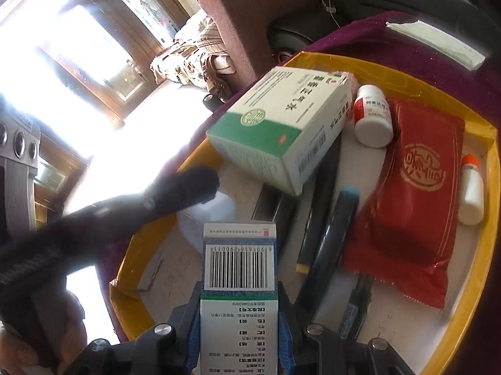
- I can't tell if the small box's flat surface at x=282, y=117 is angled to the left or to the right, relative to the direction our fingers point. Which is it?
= left
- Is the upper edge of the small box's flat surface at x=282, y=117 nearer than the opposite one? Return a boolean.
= false
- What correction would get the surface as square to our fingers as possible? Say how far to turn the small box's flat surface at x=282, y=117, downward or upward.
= turn it down by 37 degrees
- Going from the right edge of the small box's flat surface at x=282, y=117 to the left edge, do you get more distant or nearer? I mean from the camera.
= more distant
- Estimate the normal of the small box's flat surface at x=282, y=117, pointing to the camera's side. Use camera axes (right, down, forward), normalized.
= x=-0.31, y=-0.53, z=-0.79
